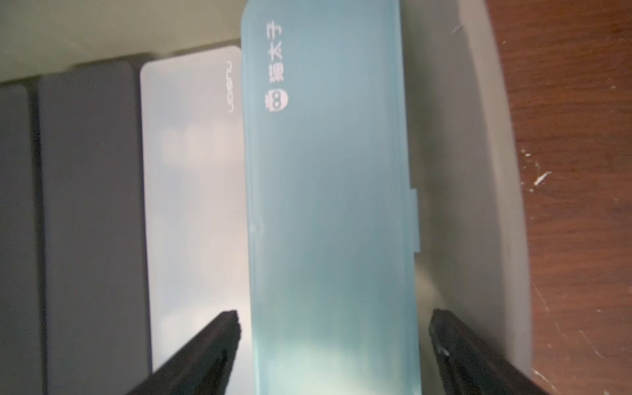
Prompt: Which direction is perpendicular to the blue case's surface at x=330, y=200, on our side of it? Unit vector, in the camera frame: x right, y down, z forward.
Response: [-0.13, -0.05, -0.99]

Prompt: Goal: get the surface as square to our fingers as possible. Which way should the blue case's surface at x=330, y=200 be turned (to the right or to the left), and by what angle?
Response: turn it to the right by 6°

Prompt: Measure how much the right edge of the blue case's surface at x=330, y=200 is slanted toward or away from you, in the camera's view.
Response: toward me by 4°

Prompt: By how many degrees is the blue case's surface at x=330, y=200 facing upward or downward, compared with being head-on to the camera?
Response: upward by 2°

